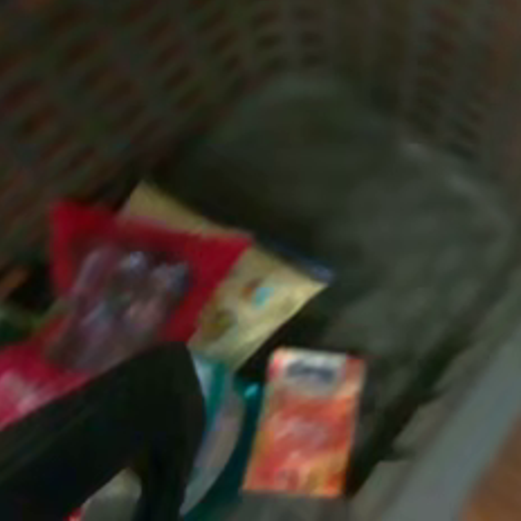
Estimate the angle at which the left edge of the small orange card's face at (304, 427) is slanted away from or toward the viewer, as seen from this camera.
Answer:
Away by 4°
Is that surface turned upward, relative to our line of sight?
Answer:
Yes
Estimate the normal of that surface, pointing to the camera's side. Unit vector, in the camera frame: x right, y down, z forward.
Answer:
(-0.11, -0.34, -0.93)
